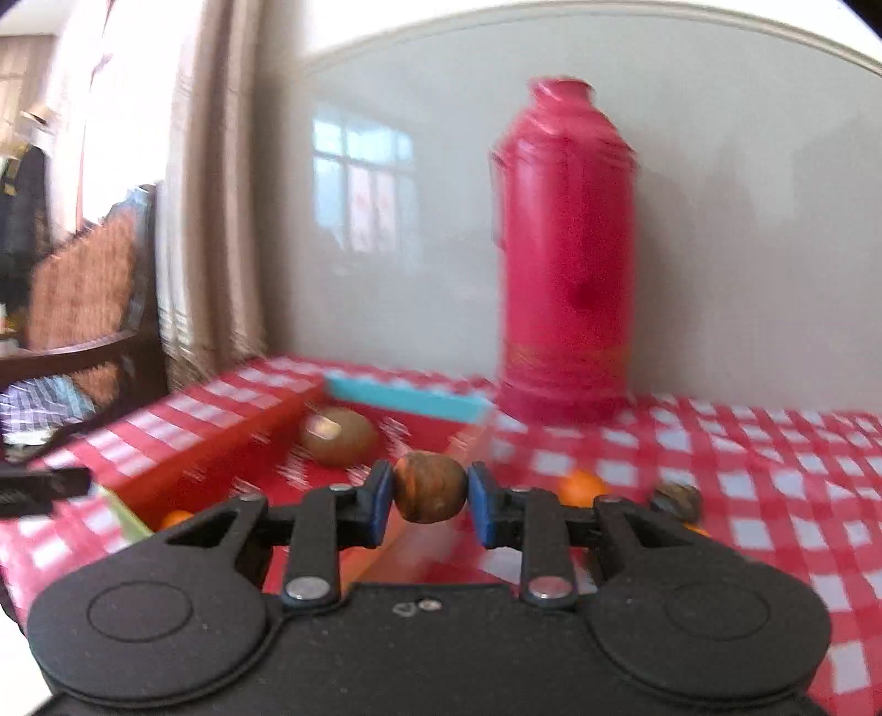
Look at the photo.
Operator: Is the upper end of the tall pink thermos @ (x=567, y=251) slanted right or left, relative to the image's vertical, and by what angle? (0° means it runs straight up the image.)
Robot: 0 degrees
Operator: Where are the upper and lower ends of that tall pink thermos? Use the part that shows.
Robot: (x=558, y=77) and (x=558, y=426)
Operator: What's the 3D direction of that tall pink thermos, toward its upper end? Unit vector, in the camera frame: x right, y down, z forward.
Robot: x=-0.03, y=-0.95, z=-0.30
